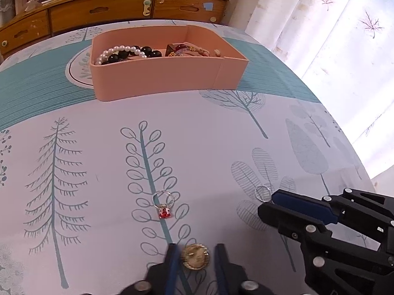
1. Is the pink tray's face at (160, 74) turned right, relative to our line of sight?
Yes
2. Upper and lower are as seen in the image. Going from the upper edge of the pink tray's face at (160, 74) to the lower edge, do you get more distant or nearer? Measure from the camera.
More distant
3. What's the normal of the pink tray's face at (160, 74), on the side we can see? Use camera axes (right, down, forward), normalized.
x=0.35, y=0.78, z=-0.52
